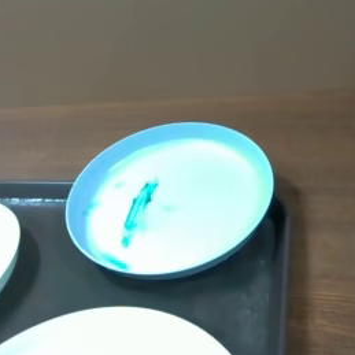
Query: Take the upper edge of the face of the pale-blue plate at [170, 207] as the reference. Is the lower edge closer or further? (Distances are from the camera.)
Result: Closer
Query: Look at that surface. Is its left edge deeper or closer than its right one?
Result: Deeper
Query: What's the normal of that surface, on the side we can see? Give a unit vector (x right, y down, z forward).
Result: [-0.18, -0.73, -0.66]
